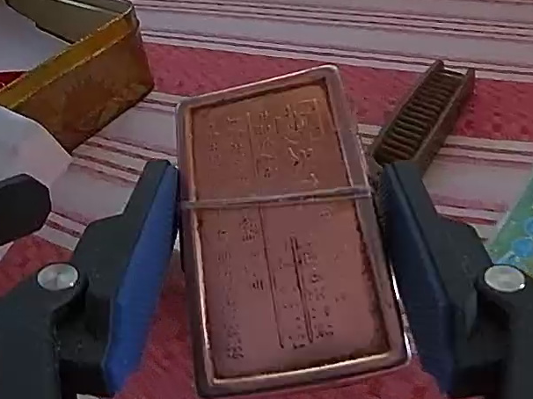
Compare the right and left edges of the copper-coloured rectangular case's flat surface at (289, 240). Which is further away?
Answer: The left edge.
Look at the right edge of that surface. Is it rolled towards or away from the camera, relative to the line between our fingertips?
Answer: Towards the camera.
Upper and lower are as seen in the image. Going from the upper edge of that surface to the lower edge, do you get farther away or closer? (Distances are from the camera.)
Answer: Closer.
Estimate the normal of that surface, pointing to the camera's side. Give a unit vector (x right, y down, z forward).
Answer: (-0.19, -0.38, -0.91)
